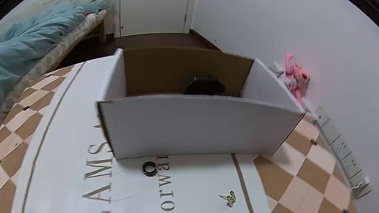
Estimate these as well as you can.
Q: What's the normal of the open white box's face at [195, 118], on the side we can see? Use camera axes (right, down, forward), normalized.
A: [0.17, 0.62, -0.76]
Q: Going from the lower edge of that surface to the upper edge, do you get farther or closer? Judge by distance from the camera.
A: closer
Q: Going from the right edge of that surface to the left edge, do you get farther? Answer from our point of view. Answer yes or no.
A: no
